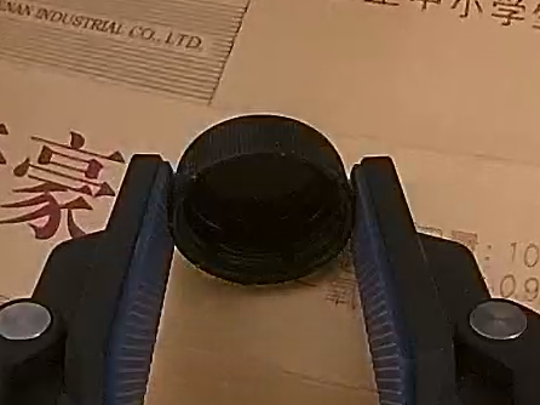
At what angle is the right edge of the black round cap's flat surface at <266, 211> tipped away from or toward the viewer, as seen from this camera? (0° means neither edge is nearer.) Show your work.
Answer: Normal (right, down, forward): x=-0.02, y=0.76, z=-0.65
Result: 2° toward the viewer.
